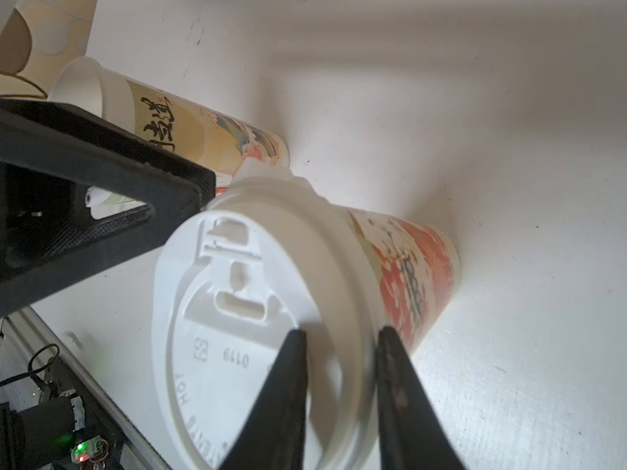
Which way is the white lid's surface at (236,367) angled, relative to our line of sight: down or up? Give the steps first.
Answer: Normal (right, down, forward): (-0.54, 0.12, -0.83)
Result: Down
